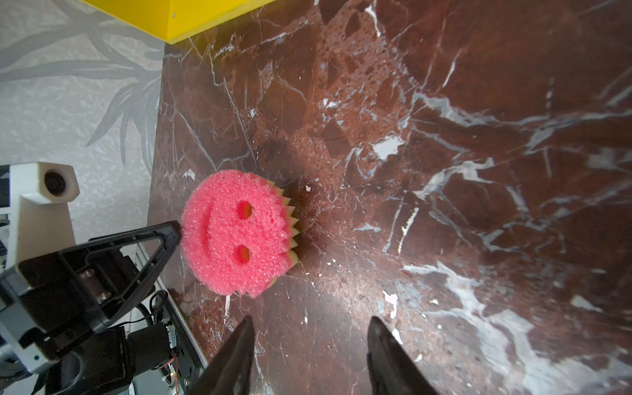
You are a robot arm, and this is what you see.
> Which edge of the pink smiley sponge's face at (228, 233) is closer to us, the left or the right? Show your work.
Normal (right, down, forward): [-0.38, 0.00, -0.92]
Result: Right.
